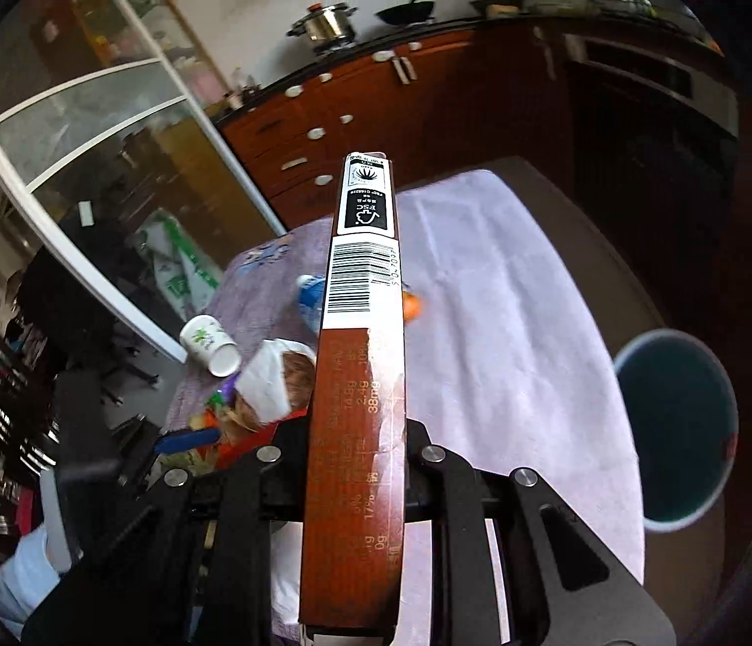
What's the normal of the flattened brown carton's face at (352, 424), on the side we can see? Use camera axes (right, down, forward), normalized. x=0.07, y=-0.52, z=-0.85
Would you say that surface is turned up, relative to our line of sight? yes
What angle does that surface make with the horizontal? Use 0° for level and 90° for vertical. 25 degrees
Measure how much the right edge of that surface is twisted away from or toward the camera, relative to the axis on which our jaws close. 0 degrees
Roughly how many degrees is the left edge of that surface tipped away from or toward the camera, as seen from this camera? toward by 1 degree
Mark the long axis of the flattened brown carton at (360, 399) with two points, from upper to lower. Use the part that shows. (365, 151) and (349, 639)
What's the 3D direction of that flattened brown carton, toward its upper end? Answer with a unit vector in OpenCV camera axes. x=0.00, y=-0.86, z=0.52
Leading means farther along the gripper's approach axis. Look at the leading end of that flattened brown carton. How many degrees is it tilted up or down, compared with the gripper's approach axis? up by 44 degrees
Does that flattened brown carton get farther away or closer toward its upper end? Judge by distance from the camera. farther away
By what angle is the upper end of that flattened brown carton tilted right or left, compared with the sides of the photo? right by 2 degrees
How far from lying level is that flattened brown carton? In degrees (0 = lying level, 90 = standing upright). 7 degrees
